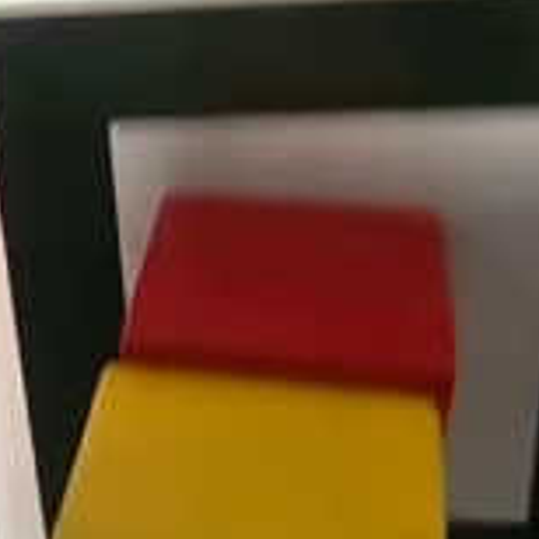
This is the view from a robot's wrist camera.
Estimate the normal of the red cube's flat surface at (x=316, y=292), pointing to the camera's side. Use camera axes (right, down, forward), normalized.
[0.09, -0.84, -0.53]
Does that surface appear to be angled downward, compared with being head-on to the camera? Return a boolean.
False
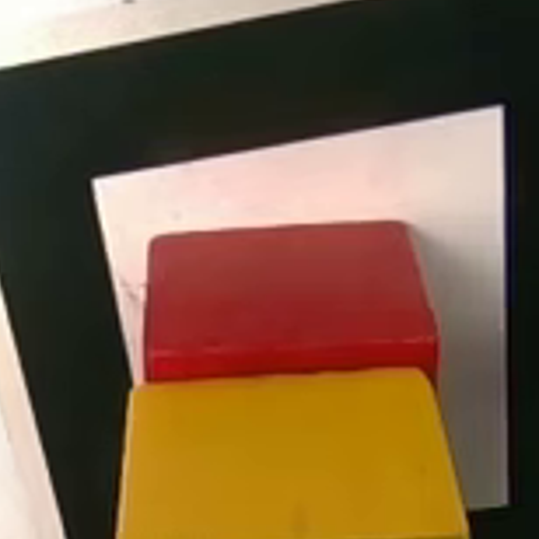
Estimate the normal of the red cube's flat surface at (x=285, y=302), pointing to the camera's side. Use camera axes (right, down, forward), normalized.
[-0.02, -0.91, -0.42]
